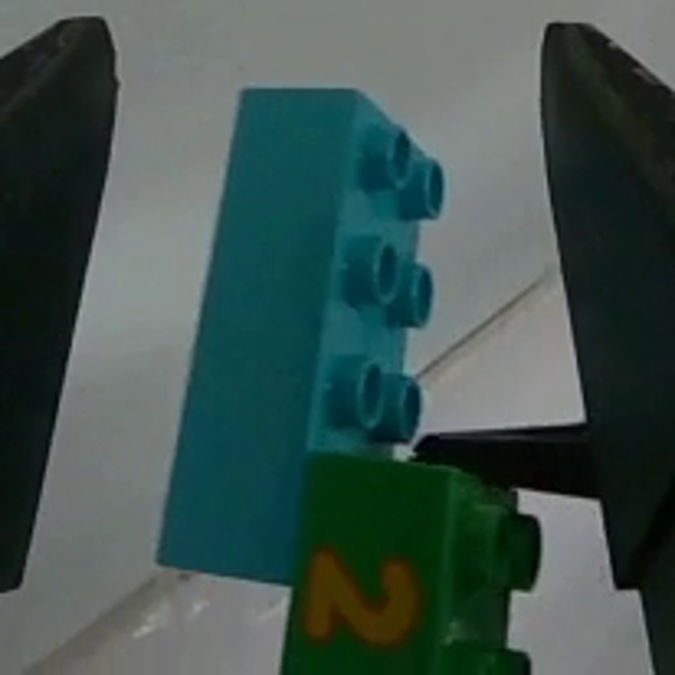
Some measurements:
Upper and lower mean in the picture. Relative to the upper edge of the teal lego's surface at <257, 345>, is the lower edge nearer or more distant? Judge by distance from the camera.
Nearer.
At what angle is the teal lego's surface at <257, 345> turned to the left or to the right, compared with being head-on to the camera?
23° left.
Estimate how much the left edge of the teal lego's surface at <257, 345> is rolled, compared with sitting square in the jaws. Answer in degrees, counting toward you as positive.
-17
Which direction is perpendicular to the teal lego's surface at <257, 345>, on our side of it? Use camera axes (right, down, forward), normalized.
(-0.34, -0.17, -0.92)
